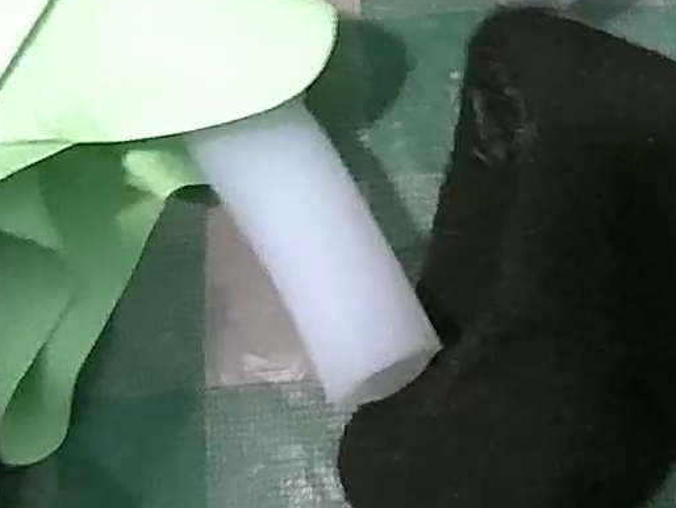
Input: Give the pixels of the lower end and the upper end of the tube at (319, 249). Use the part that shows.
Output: (393, 393) and (247, 104)
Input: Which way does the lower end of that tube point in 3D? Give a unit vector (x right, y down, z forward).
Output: x=0.45, y=0.87, z=-0.22
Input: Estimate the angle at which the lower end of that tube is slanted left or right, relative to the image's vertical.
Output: 27° right
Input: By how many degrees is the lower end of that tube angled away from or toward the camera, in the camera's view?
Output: 14° toward
